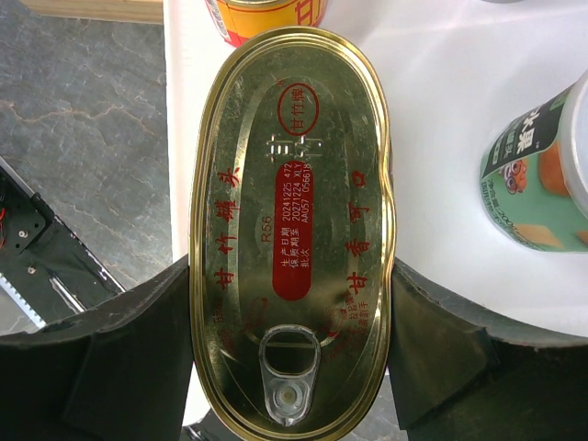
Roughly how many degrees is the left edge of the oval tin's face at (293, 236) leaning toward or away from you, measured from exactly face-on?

Away by 3°.

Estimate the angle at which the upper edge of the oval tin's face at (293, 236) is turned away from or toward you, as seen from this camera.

Away by 2°.

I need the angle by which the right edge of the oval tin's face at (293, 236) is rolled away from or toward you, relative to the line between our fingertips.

Toward by 4°.

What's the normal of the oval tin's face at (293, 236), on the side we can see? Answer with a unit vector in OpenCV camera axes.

[-0.06, -0.08, -1.00]

